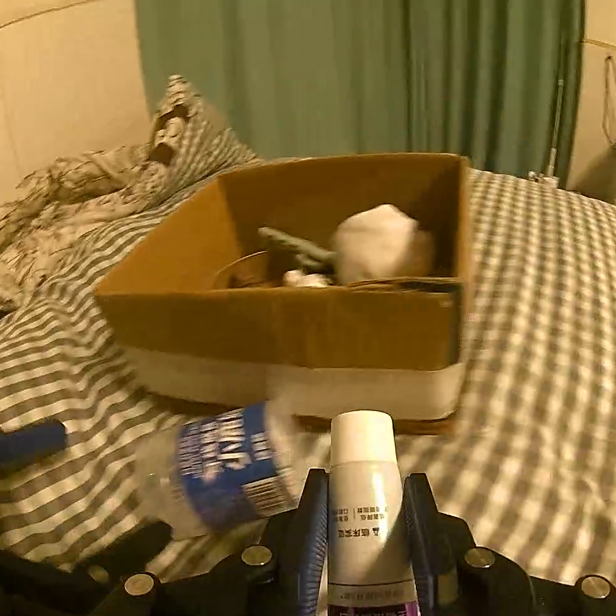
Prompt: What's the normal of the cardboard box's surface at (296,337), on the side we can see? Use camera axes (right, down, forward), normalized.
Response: [-0.26, 0.62, -0.74]

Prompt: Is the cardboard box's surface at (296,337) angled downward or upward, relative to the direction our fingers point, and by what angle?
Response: downward by 35 degrees

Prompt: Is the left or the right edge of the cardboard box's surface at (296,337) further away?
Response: the left edge

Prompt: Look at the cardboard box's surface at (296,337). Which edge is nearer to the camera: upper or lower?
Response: the upper edge

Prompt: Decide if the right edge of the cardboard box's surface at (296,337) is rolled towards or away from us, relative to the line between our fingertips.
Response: towards us

